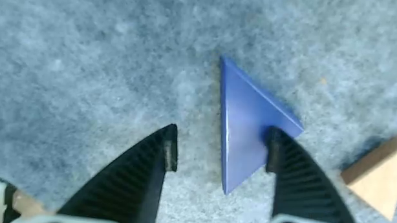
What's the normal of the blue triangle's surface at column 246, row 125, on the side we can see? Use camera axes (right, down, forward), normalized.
[0.01, 0.51, -0.86]
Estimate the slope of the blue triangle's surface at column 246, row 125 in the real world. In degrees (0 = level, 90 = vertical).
3°
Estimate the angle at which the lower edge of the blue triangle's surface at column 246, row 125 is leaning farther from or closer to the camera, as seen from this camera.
33° farther
